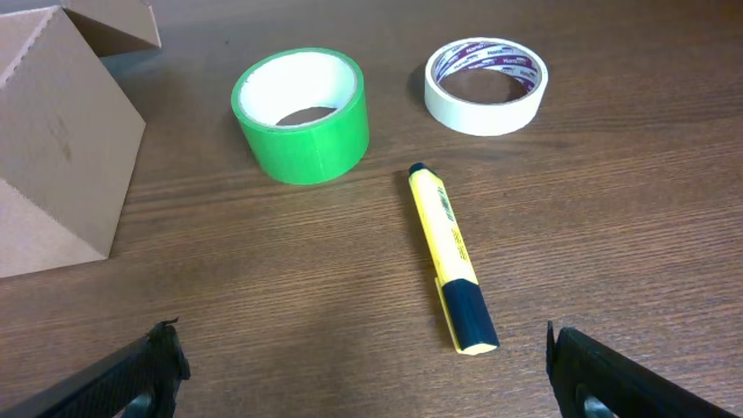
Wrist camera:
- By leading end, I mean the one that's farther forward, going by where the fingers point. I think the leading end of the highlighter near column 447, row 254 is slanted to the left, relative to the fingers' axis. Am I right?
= yes
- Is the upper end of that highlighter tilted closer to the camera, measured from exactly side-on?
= no
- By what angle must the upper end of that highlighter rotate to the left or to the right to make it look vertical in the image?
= turn it right by 17 degrees
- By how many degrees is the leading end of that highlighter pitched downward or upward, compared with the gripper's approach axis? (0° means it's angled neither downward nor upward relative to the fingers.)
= up by 28 degrees
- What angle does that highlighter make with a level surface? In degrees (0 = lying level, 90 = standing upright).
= 1 degree
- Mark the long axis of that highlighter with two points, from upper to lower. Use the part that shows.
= column 420, row 162 and column 477, row 354
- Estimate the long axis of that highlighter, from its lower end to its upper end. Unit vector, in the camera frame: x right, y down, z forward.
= [-0.14, -0.79, 0.60]
